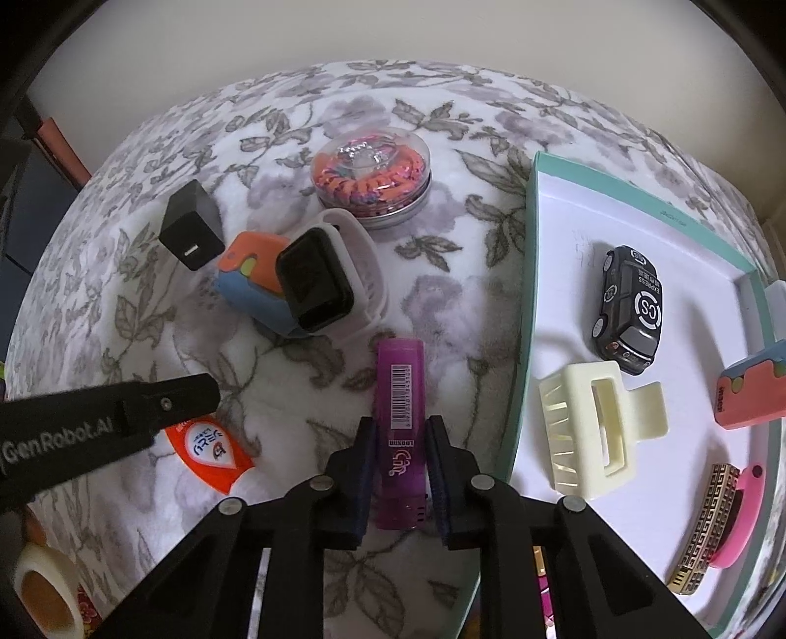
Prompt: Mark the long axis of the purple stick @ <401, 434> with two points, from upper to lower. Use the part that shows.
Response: <399, 338> and <402, 529>

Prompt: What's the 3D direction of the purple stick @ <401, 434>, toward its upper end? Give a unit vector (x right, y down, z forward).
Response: x=-0.01, y=-0.93, z=0.38

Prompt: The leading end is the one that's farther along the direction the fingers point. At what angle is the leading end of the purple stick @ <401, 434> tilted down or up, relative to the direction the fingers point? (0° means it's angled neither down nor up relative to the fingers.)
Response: 58 degrees up

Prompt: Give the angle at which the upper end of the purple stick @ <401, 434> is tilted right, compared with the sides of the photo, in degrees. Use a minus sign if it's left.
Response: -1

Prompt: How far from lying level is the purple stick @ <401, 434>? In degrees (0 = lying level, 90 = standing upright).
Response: 1 degree

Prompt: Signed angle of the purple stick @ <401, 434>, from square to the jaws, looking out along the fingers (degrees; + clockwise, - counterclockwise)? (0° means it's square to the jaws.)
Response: -1

